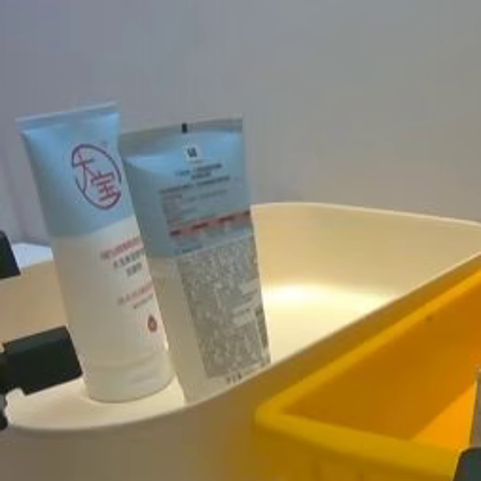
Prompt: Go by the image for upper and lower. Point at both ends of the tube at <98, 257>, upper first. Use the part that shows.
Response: <62, 106> and <131, 399>

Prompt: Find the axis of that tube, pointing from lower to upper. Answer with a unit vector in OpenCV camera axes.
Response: x=-0.12, y=-0.97, z=-0.21

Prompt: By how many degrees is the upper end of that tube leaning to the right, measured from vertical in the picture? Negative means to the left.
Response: -13

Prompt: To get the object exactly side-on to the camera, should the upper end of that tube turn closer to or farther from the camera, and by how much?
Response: Turn it 13° farther from the camera

